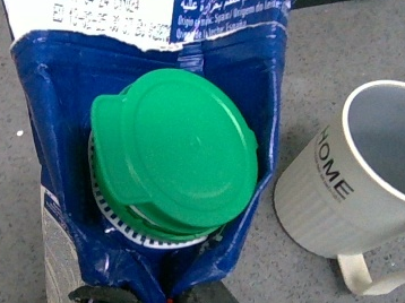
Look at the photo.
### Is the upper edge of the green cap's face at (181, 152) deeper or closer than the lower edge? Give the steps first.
Normal (right, down, forward): [0.47, -0.36, -0.80]
Result: deeper

